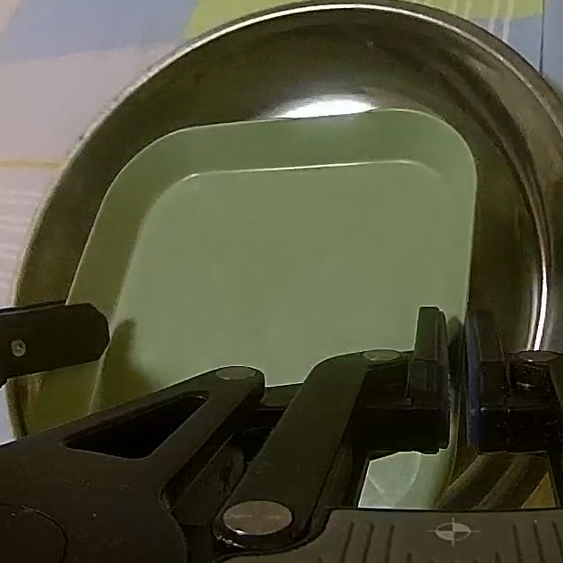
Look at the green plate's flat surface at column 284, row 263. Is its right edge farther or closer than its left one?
Closer.
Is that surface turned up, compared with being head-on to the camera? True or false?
True.
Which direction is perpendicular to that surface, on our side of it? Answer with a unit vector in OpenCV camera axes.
(-0.45, -0.33, -0.83)
